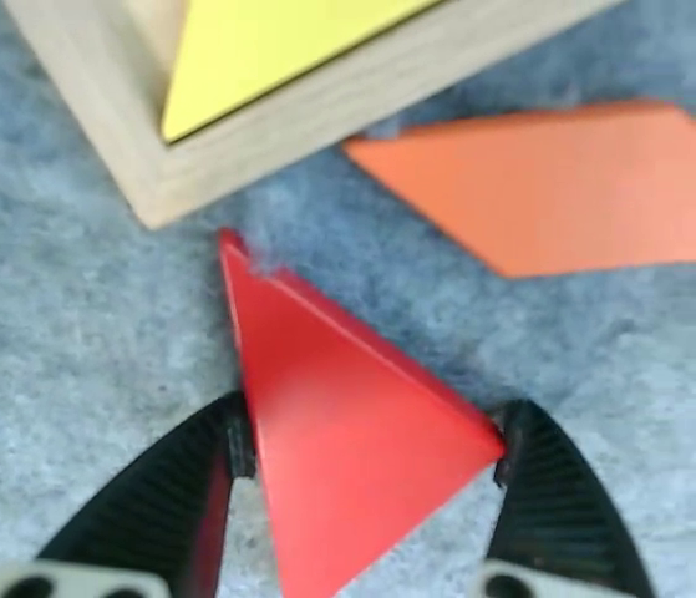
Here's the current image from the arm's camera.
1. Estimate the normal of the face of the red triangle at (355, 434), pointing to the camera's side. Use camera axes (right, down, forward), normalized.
[0.00, 0.41, -0.91]
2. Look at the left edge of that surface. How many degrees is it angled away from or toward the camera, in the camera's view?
0 degrees
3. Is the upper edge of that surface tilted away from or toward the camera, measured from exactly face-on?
toward the camera
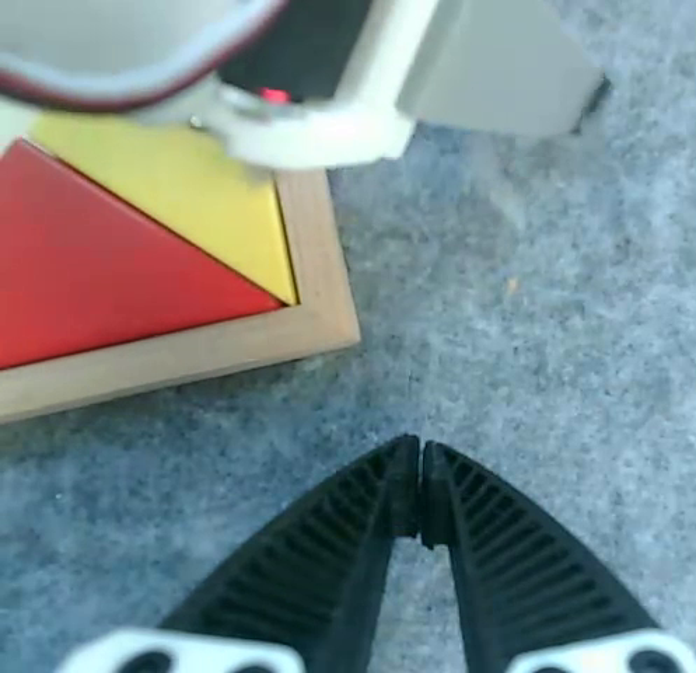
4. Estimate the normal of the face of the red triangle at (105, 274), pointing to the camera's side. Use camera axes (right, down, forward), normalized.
[-0.18, -0.13, -0.97]
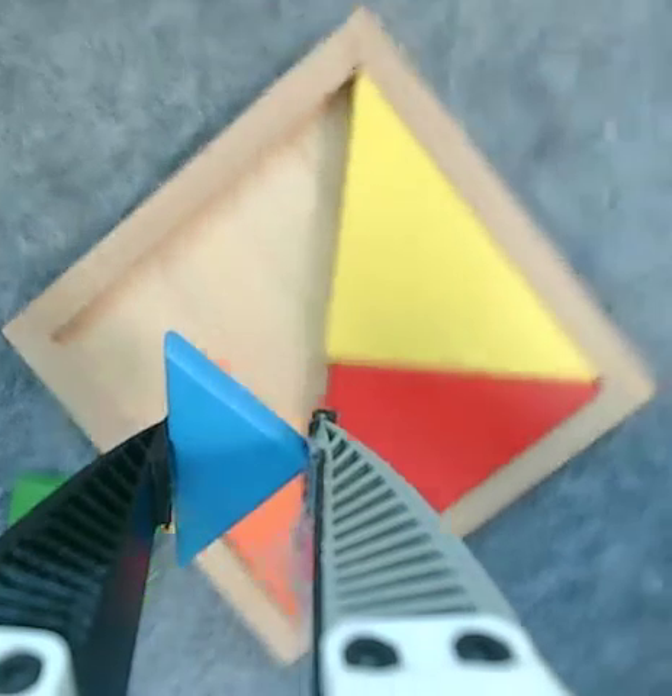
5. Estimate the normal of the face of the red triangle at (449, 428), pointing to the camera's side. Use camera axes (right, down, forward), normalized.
[0.15, 0.12, -0.98]
